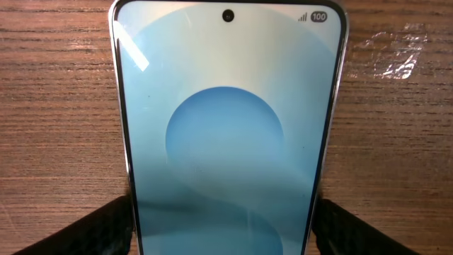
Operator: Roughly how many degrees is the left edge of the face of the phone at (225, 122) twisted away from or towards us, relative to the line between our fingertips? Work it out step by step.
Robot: Normal (right, down, forward): [0.02, 0.30, -0.95]
Line between the fingertips: [1.00, 0.01, 0.00]
Result: 1 deg towards
